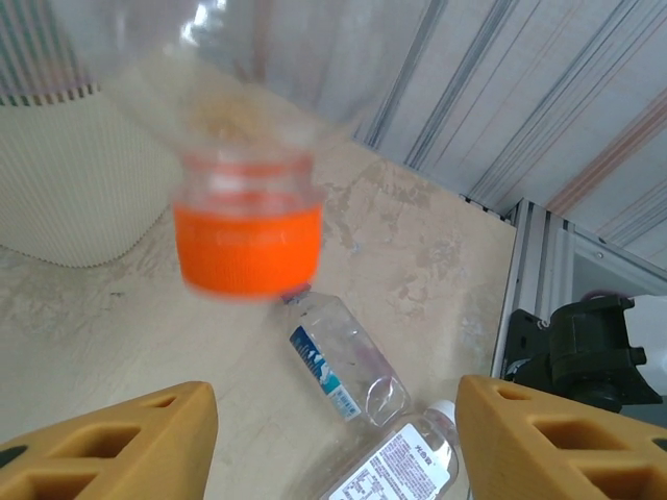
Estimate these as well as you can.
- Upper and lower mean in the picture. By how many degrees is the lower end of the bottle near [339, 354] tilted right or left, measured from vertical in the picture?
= Right by 36 degrees
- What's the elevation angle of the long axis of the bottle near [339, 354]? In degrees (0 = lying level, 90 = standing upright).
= 1 degree
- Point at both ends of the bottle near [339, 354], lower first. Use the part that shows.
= [389, 424] and [293, 289]
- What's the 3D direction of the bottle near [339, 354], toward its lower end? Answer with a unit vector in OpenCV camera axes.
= [0.59, 0.75, -0.30]
